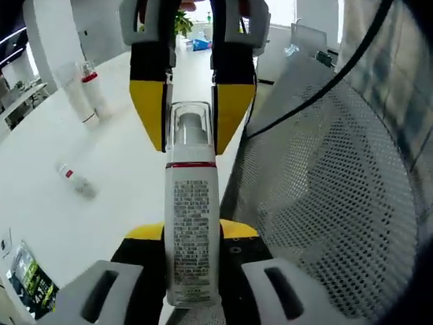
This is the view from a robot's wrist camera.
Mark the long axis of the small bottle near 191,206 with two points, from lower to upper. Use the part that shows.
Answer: 192,308 and 189,102
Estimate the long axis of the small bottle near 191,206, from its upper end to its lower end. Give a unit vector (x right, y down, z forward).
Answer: [0.07, 0.94, -0.32]
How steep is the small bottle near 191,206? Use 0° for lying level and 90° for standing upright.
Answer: 21 degrees
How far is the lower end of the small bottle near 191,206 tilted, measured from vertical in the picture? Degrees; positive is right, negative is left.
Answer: 1
